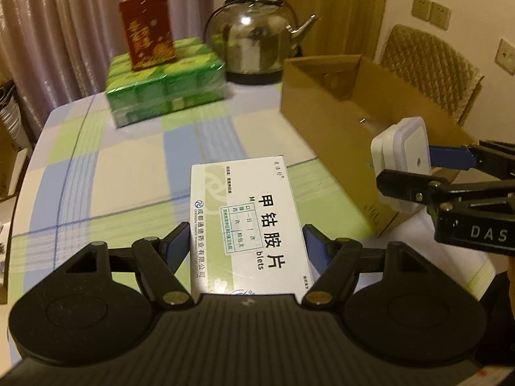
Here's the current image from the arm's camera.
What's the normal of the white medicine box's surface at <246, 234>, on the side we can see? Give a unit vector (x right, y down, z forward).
x=0.01, y=-0.53, z=-0.85
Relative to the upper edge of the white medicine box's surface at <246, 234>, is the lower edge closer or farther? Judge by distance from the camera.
closer
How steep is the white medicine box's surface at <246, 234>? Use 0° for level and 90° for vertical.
5 deg
